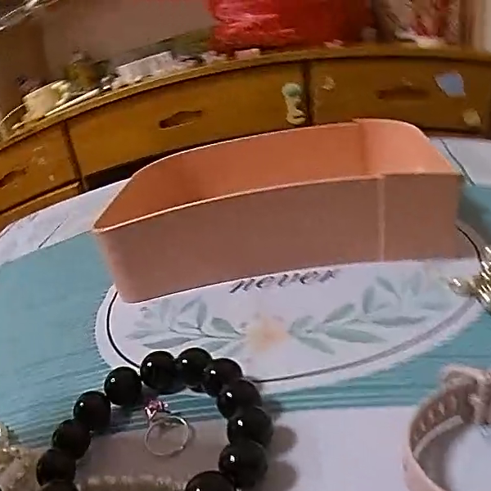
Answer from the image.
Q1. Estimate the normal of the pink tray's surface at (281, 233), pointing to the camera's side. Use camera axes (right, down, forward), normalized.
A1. [-0.06, 0.45, -0.89]

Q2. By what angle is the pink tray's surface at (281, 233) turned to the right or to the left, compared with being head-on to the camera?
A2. 1° left

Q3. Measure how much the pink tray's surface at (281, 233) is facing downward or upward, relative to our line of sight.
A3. 26° down

